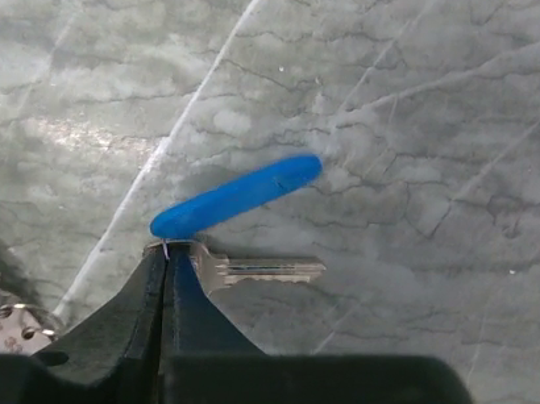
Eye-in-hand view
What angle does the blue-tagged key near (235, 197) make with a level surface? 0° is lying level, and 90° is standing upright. 0°.
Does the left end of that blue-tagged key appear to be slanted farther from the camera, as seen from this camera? Yes.
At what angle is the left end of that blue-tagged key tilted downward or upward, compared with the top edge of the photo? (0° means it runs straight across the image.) 24° downward.
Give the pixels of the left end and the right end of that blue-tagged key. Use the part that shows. (152, 234) and (320, 159)
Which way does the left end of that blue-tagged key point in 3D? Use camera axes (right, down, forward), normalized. [-0.90, 0.40, 0.15]
